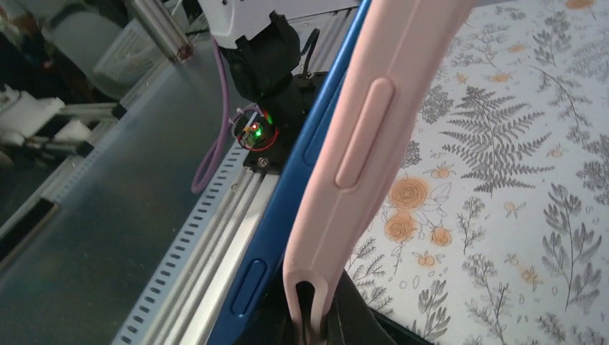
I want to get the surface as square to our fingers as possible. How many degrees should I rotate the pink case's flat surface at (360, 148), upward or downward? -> 0°
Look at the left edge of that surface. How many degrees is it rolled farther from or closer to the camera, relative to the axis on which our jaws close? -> 3° farther
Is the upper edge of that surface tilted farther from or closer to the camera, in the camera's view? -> closer
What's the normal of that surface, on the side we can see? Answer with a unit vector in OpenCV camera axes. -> x=-0.08, y=0.42, z=-0.90
